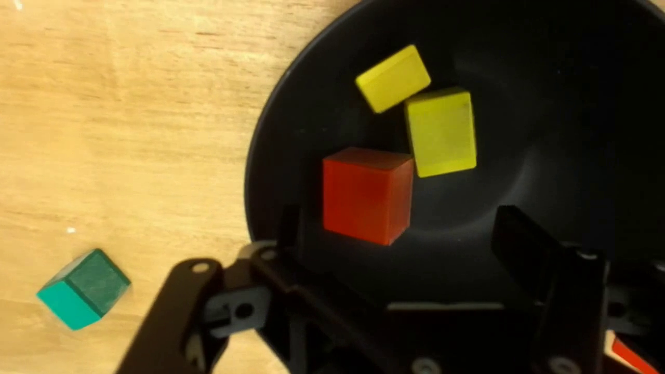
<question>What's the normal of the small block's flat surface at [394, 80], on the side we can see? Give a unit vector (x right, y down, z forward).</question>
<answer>x=0.13, y=0.63, z=-0.76</answer>
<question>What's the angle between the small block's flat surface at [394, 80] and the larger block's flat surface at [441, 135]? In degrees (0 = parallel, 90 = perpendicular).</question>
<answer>19 degrees</answer>
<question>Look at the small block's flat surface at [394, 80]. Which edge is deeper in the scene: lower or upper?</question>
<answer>Lower</answer>
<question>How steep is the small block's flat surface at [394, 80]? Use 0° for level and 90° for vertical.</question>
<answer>20 degrees</answer>
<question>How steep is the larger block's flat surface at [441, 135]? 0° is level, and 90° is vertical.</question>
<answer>2 degrees</answer>
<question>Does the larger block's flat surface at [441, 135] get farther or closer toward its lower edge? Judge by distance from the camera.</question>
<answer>Farther</answer>
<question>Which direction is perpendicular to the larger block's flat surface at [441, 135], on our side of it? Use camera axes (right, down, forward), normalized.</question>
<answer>x=-0.10, y=0.44, z=-0.89</answer>
